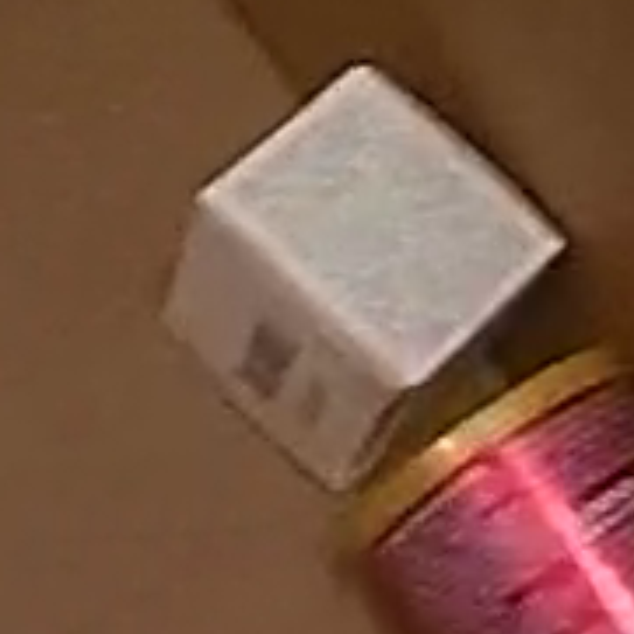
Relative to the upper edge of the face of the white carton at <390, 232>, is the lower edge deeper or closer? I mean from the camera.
closer
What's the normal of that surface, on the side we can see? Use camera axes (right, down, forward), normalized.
x=0.18, y=-0.42, z=-0.89
